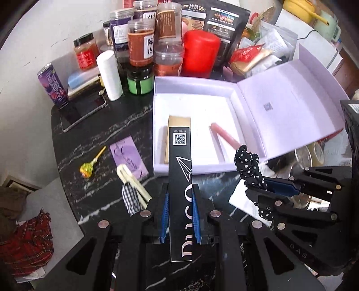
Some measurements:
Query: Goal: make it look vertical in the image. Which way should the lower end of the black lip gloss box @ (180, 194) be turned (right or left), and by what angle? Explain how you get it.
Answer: Ends: lower (180, 261); upper (179, 126)
Result: Turn it 1° left
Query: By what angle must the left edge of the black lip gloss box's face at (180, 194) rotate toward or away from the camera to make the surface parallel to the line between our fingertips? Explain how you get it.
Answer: Normal (right, down, forward): (0.06, -0.25, -0.97)
Line between the fingertips: (1.00, 0.01, 0.02)
Result: Turn it 2° away from the camera
